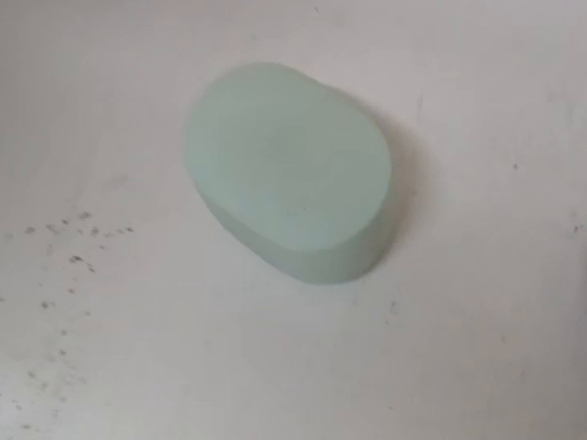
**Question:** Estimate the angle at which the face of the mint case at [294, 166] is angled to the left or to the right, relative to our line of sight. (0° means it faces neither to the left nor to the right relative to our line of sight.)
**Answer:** left by 15 degrees

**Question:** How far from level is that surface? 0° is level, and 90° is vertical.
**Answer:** 1 degree

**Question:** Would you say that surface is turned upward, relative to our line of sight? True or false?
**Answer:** true

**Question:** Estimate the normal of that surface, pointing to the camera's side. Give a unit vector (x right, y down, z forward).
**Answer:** (-0.22, -0.50, -0.84)

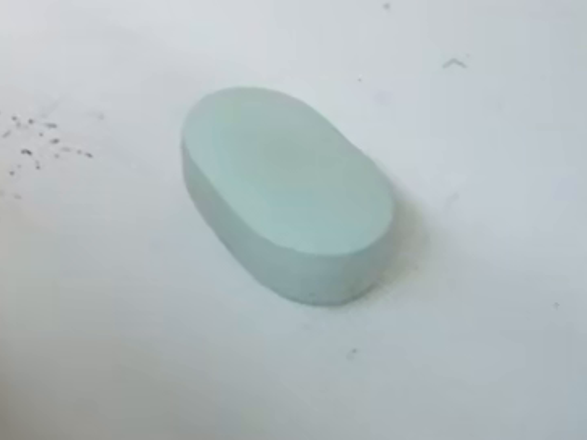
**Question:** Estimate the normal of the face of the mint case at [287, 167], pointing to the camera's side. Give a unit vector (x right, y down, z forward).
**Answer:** (0.07, -0.63, -0.77)

